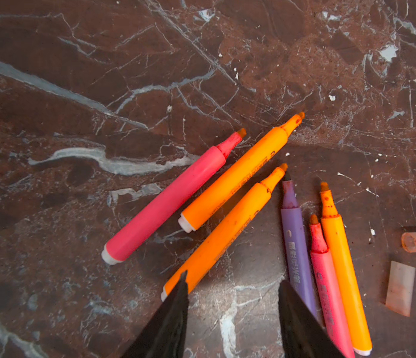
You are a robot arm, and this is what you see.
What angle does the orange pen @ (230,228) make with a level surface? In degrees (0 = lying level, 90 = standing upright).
3 degrees
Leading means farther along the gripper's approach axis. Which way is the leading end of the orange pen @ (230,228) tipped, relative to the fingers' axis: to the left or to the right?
right
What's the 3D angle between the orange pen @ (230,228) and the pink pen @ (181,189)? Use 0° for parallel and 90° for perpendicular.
5 degrees
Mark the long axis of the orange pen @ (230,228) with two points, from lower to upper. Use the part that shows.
(165,303) and (285,163)
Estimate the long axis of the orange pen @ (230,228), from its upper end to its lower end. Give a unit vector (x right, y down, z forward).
x=-0.70, y=0.70, z=-0.14
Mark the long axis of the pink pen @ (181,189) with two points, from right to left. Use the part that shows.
(244,129) and (105,262)
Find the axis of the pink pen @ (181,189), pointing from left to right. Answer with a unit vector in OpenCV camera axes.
x=0.74, y=-0.67, z=0.06
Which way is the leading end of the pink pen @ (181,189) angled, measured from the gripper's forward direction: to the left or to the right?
right
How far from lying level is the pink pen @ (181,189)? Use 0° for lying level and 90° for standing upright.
1 degree
